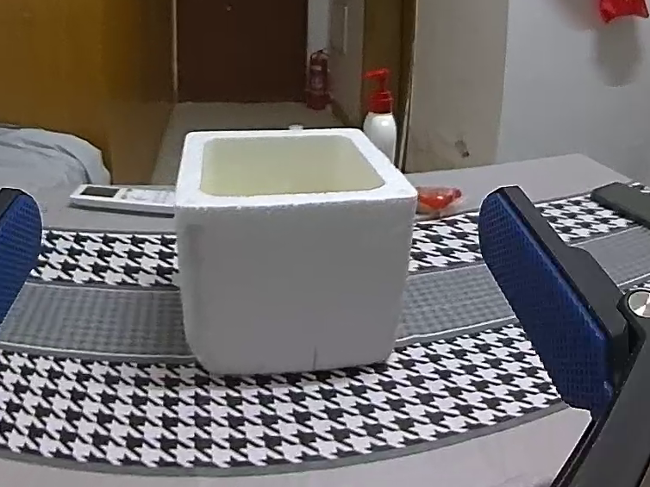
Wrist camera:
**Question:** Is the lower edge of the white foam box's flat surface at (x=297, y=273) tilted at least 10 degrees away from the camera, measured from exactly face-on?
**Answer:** Yes.

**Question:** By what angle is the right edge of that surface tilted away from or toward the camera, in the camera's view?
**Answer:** Away by 9 degrees.

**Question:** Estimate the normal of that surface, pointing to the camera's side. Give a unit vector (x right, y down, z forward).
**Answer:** (0.19, 0.48, -0.86)

